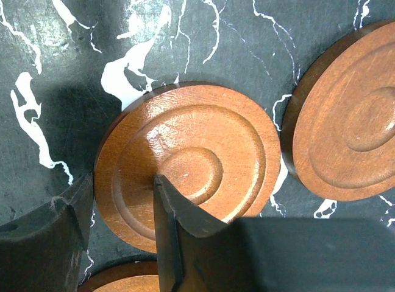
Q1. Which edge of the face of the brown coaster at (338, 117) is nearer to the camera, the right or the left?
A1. the left edge

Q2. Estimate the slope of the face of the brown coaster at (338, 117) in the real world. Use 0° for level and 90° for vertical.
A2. 6 deg

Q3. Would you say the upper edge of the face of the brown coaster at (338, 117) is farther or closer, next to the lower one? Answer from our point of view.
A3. closer

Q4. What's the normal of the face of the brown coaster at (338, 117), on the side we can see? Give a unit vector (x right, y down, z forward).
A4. x=0.42, y=0.36, z=-0.83

